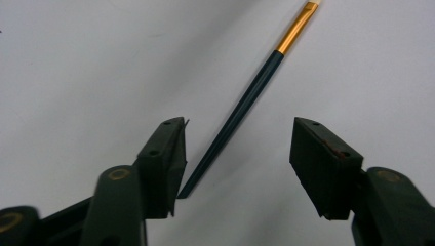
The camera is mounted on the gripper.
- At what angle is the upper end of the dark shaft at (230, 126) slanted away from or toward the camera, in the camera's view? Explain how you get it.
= Ends: upper (279, 52); lower (180, 199)
Axis, lower to upper (right, down, forward): x=0.55, y=-0.83, z=-0.06
Result: 3° toward the camera
